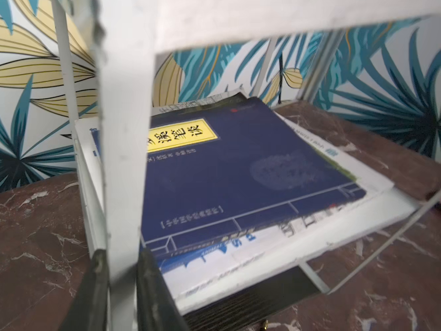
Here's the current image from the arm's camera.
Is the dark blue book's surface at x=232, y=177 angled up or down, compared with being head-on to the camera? Up.
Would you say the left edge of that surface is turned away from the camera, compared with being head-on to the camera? No.
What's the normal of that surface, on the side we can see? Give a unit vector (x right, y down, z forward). [0.26, -0.70, -0.67]
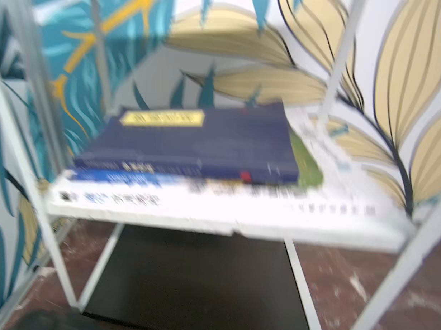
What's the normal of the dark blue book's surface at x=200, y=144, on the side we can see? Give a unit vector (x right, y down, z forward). [0.06, -0.86, -0.51]
